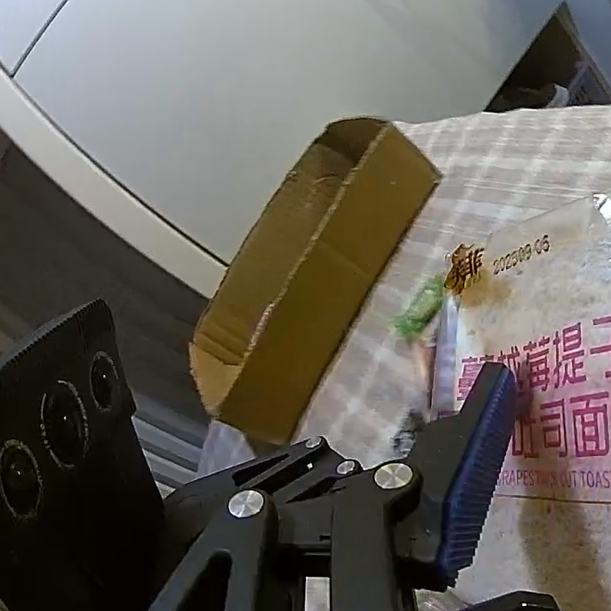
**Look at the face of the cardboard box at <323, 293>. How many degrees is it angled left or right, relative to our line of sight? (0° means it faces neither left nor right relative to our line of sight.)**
Right by 24°.

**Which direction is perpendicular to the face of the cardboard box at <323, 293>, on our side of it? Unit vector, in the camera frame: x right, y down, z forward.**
x=0.36, y=0.28, z=-0.89

